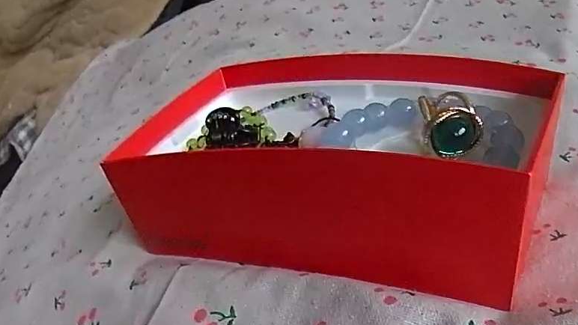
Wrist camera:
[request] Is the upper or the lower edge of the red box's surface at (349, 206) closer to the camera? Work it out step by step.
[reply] Normal (right, down, forward): [-0.50, 0.50, -0.71]
Result: Upper.
